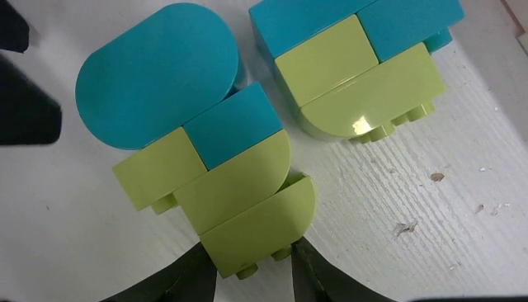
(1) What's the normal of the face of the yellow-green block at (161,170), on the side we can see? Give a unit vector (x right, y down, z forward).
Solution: x=-0.07, y=-0.01, z=-1.00
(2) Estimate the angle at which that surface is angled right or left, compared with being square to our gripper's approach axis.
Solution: left by 4°
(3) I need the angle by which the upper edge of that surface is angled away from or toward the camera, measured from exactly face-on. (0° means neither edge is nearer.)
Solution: toward by 4°
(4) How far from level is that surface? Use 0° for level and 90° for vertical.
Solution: 1°
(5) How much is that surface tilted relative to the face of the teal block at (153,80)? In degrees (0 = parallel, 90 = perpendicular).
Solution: 3°
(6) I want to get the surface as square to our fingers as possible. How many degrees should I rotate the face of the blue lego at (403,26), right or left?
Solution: turn it right by 5°
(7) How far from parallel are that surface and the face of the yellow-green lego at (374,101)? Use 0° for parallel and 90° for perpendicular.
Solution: 0°
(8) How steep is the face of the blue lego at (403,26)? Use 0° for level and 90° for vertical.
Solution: 1°
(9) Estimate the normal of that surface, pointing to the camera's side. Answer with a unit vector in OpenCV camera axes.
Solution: x=-0.07, y=-0.01, z=-1.00
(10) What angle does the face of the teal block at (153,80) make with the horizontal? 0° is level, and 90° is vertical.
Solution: 2°
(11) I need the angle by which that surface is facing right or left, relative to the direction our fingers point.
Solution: left by 3°
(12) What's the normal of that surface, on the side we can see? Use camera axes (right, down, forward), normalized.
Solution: x=-0.05, y=-0.05, z=-1.00
